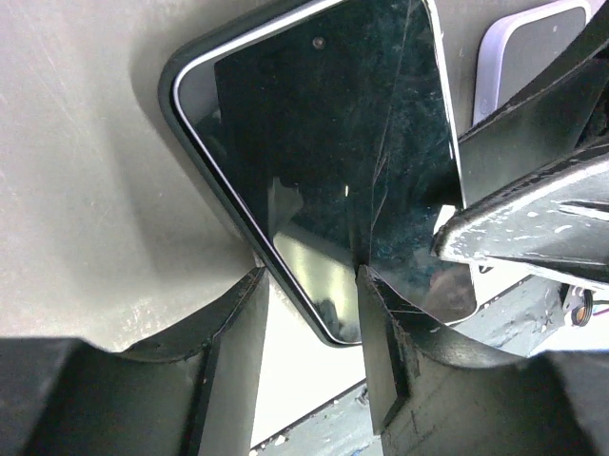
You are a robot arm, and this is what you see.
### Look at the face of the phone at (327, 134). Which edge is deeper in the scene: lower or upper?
The lower edge.

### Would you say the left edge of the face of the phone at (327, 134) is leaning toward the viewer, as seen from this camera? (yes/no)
Yes.

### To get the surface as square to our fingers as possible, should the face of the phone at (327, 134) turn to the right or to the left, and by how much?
Turn it to the left by 20 degrees.

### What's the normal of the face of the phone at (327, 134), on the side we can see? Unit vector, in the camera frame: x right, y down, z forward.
[0.29, 0.47, -0.83]

